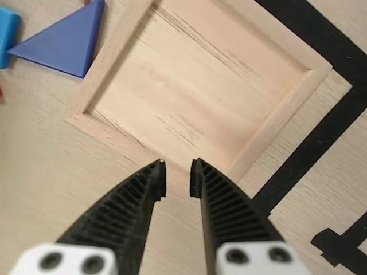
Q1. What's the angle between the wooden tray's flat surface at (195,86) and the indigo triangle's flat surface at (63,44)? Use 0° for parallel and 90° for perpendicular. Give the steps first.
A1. Normal (right, down, forward): x=0.02, y=0.31, z=-0.95
Other normal: x=0.06, y=0.30, z=-0.95
Result: 2°

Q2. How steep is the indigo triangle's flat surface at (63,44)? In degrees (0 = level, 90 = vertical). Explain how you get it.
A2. Normal (right, down, forward): x=0.06, y=0.30, z=-0.95
Up: x=0.01, y=0.31, z=-0.95
Result: 3°

